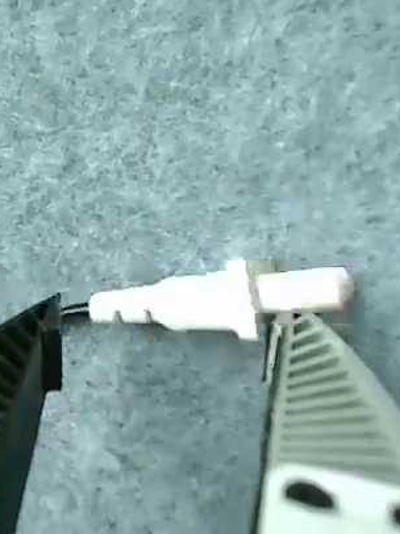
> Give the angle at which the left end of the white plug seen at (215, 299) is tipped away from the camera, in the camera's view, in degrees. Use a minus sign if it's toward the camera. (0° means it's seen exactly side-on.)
7
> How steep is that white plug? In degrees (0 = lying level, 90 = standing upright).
1°.
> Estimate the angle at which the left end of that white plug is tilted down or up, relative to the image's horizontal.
Down by 5°.
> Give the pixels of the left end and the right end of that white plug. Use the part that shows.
(89, 311) and (352, 286)
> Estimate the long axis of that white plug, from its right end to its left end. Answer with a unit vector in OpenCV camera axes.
(-0.98, 0.12, 0.14)
